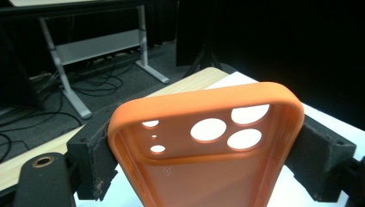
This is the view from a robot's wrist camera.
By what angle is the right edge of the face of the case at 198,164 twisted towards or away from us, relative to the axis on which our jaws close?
Away from us by 2 degrees
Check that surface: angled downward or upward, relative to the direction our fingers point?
Downward
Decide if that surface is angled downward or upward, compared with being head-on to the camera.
Downward
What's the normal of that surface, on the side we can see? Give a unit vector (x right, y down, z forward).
(0.03, 0.51, -0.86)
